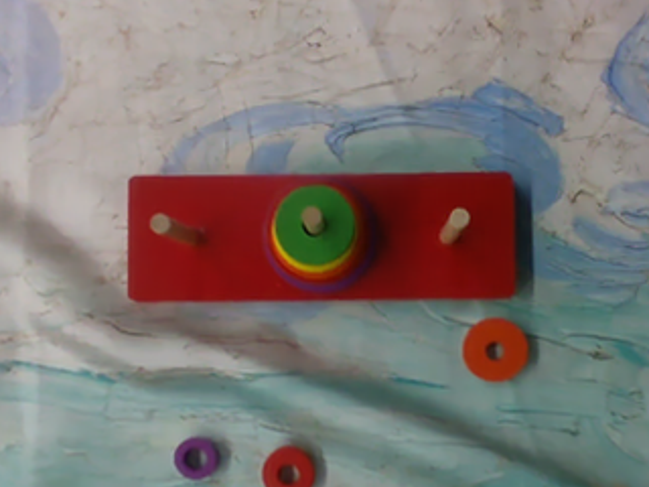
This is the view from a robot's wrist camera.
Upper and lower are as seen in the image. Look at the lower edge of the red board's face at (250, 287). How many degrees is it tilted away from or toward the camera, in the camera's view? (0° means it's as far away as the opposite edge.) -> 4° toward the camera.
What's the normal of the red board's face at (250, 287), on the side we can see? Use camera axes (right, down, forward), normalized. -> (-0.06, -0.12, -0.99)
